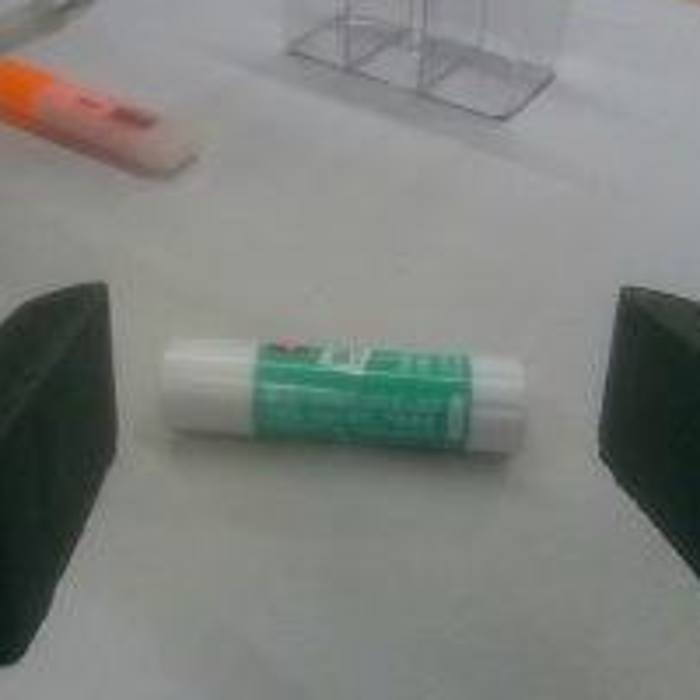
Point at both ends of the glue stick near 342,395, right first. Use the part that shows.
526,416 and 163,375

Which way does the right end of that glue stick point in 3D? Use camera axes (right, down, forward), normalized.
x=0.99, y=0.10, z=-0.03

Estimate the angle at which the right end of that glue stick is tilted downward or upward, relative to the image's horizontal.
6 degrees downward

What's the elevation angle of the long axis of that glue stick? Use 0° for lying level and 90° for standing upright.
2 degrees

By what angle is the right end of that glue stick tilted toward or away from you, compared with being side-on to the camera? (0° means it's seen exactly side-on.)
2 degrees toward me

